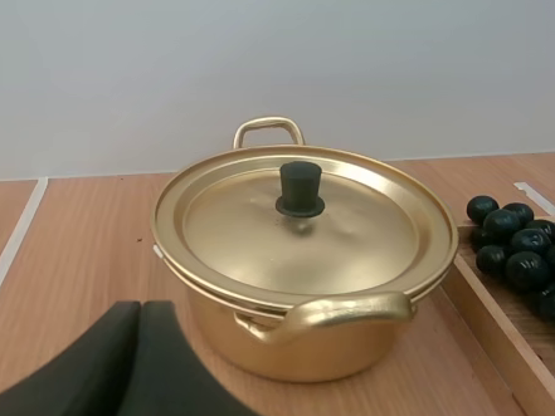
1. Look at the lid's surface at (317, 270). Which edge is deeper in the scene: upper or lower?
the upper edge
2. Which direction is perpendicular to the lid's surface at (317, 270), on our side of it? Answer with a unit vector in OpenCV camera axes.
(0.04, -0.85, -0.53)
